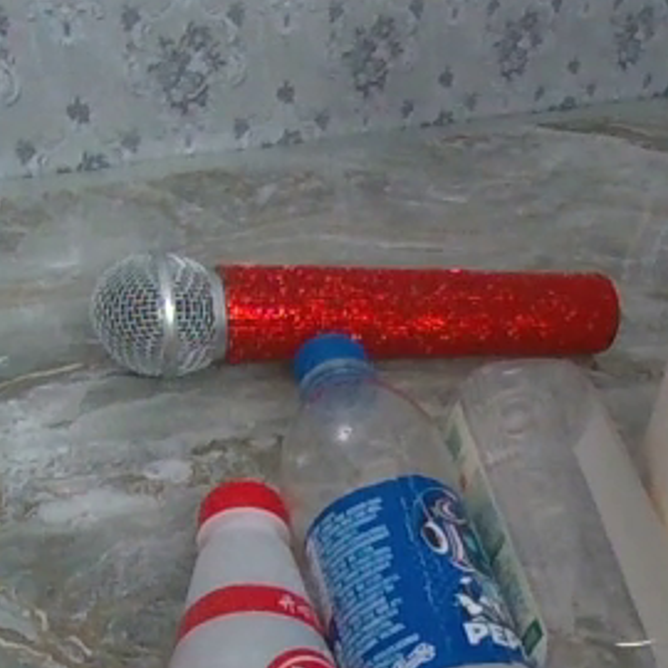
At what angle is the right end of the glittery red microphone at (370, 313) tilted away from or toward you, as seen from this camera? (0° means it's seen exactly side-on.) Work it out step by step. Ends: right (619, 314); left (91, 312)
Axis, left to right (right, down, forward): (0.96, -0.03, 0.28)
Result: 19 deg away from me
